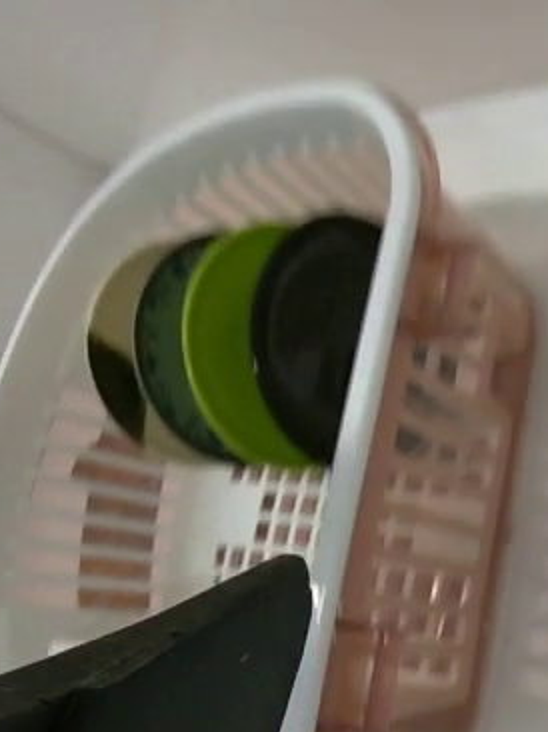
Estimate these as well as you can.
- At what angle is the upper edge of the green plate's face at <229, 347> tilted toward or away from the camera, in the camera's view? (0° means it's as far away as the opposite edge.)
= 7 degrees away from the camera.
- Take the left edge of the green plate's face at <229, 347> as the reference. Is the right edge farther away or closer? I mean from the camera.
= Farther away.
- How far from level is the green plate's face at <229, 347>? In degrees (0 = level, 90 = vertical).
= 76 degrees.
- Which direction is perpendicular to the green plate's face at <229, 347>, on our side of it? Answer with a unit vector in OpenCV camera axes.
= [0.45, -0.09, -0.89]
